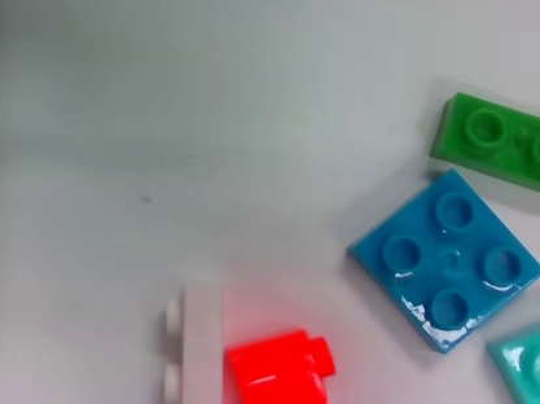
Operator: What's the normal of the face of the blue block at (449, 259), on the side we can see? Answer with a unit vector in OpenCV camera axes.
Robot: [0.03, -0.09, -1.00]
